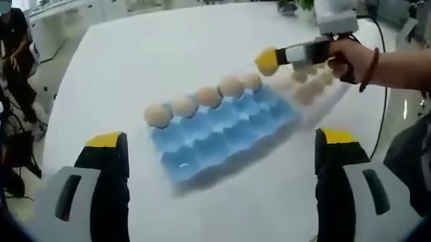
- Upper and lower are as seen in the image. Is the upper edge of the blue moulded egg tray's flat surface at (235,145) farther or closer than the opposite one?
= Farther
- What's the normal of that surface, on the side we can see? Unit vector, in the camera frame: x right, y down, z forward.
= [0.00, -0.61, -0.79]
